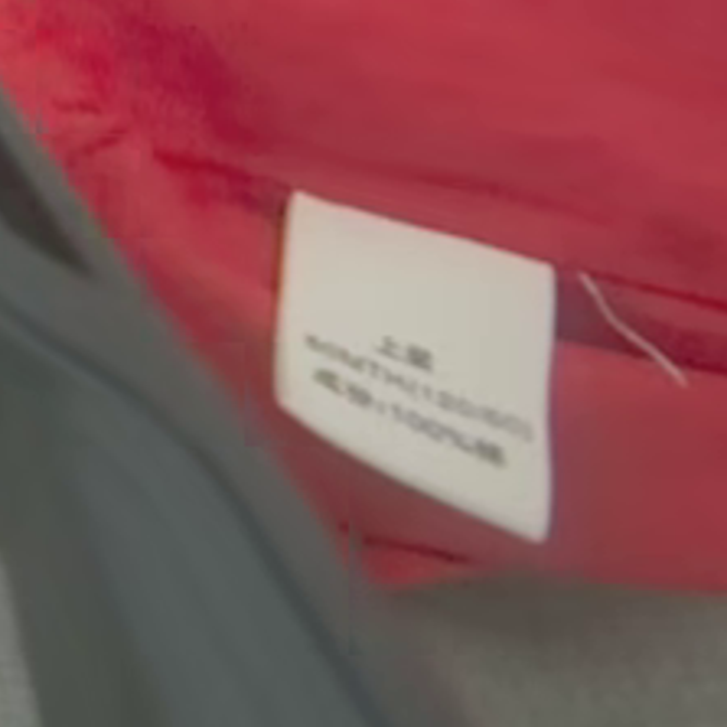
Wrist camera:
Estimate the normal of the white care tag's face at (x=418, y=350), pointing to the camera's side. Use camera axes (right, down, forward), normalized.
(0.47, -0.49, -0.73)
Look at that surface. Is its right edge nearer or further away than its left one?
Further away
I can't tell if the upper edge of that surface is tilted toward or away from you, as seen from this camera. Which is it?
Away
